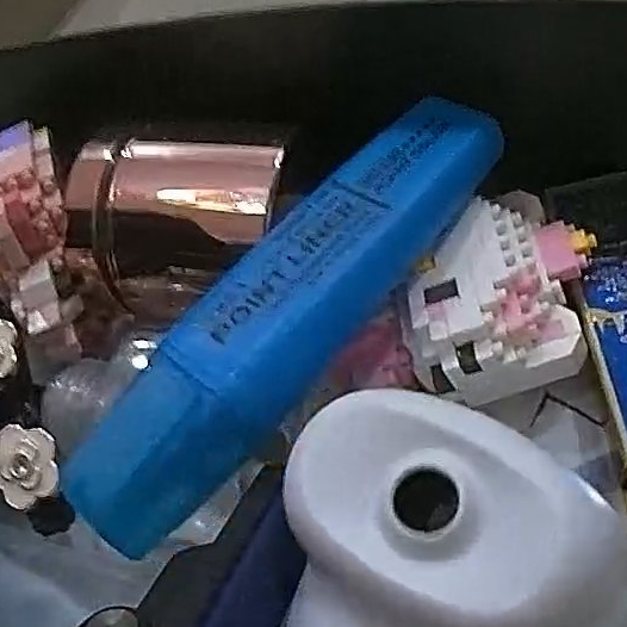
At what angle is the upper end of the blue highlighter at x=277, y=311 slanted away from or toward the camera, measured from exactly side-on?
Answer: 22 deg away from the camera
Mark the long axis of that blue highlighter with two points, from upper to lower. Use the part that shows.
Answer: x=479, y=107 and x=91, y=526
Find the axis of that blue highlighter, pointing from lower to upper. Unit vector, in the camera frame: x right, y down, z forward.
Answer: [0.64, -0.69, 0.35]
